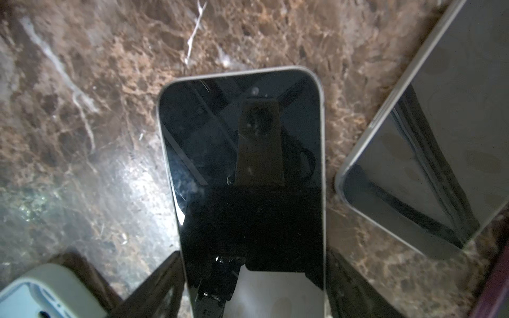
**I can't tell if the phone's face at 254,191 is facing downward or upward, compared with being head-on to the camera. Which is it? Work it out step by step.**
Normal (right, down, forward): x=-0.04, y=0.16, z=-0.99
Result: Downward.

